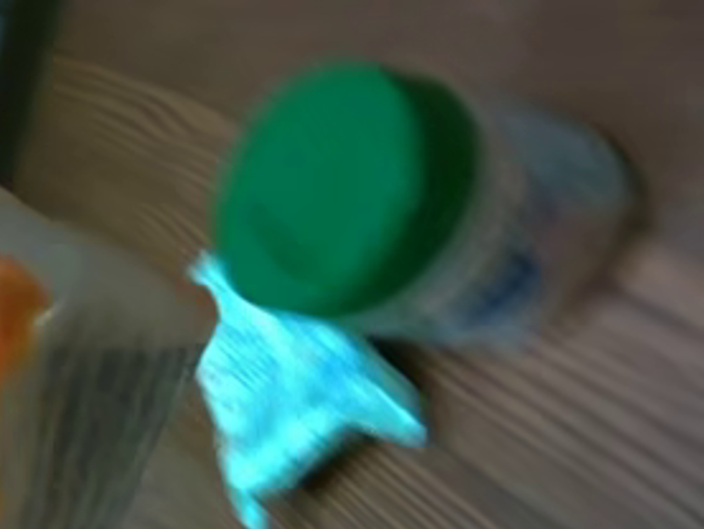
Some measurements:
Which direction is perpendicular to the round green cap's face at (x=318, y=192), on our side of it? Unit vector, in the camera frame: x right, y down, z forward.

x=-0.62, y=-0.18, z=-0.77

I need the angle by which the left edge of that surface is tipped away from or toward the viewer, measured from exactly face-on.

Away from the viewer by 42°

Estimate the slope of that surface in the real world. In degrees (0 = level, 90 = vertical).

4°

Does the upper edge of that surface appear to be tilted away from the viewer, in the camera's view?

Yes

